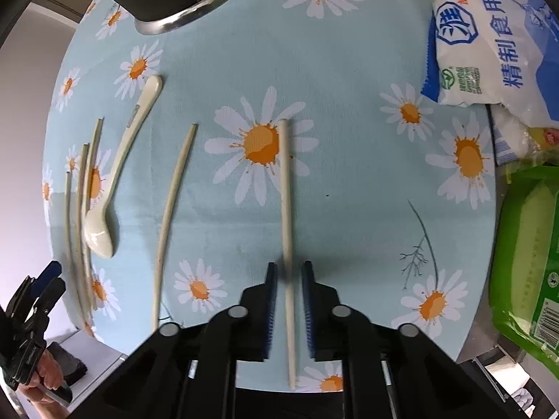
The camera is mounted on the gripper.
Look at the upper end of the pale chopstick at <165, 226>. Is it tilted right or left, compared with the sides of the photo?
right

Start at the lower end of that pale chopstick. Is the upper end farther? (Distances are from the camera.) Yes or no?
no

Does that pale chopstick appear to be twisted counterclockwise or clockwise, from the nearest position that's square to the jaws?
clockwise

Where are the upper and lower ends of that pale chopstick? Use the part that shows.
<194, 123> and <155, 331>

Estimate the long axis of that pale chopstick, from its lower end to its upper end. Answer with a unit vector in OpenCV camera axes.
x=0.33, y=-0.93, z=-0.14

